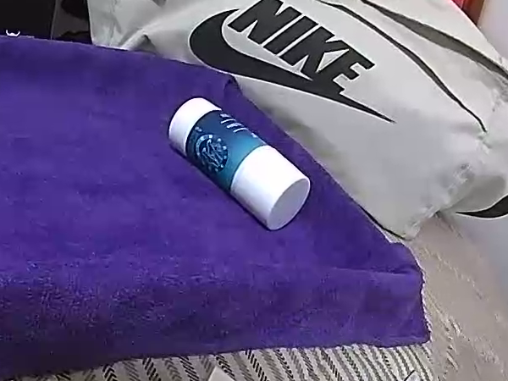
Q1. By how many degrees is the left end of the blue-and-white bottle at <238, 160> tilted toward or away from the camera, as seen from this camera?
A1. away from the camera by 25°

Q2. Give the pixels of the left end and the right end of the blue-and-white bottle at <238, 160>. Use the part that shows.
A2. <176, 110> and <297, 214>

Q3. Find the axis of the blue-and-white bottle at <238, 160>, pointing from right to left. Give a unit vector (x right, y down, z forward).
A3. [-0.70, -0.62, 0.36]

